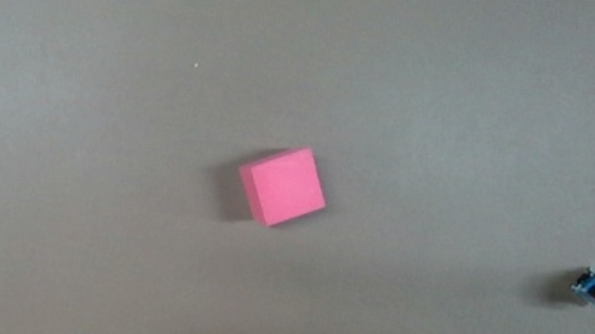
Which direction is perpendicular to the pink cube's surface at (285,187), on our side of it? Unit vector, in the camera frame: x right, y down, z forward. [0.25, 0.02, -0.97]
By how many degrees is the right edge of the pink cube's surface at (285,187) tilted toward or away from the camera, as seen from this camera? 14 degrees away
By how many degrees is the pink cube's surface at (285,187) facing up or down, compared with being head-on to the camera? 3 degrees down
